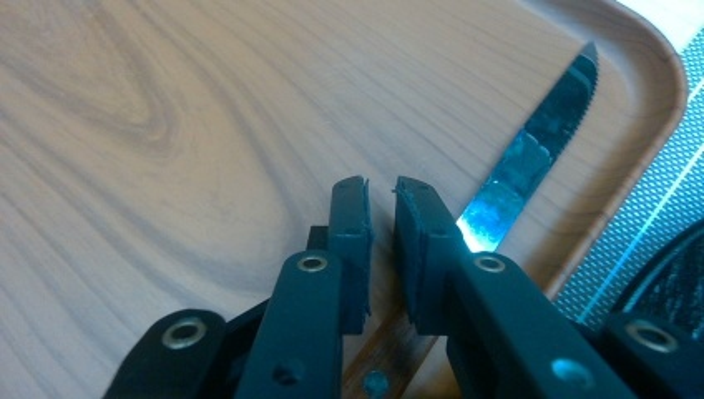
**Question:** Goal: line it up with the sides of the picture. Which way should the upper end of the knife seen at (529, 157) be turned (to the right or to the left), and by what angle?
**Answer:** Turn it to the left by 34 deg.

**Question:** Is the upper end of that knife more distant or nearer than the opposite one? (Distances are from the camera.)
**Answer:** More distant.

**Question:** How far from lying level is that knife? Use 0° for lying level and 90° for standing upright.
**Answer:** 1 deg.

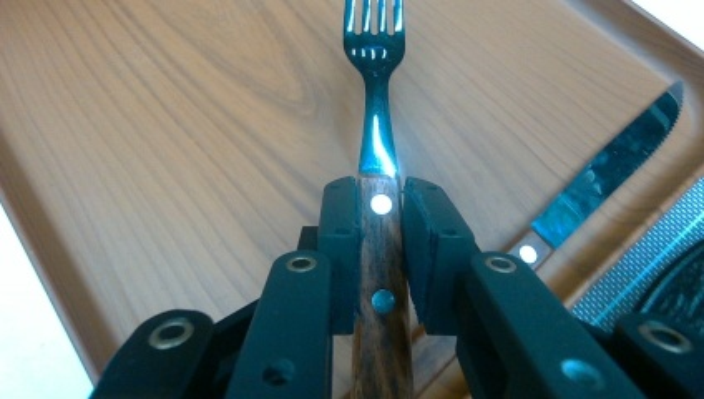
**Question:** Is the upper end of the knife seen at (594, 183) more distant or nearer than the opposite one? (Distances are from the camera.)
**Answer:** More distant.

